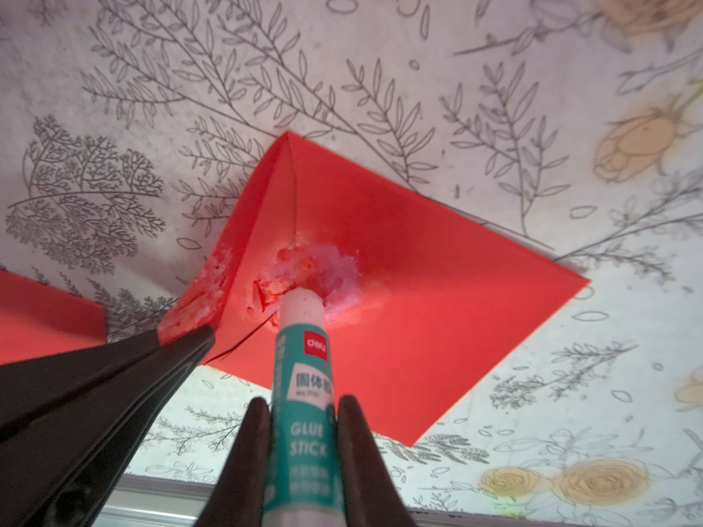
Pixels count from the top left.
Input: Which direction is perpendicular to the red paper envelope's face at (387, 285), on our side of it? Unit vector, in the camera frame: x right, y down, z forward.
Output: x=0.06, y=0.57, z=-0.82
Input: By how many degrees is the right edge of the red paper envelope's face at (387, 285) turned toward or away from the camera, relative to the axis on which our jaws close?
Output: Toward by 3°.
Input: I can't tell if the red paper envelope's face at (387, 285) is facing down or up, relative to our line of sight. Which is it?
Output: Down.
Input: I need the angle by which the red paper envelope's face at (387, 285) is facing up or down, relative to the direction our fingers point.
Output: Down by 4°.
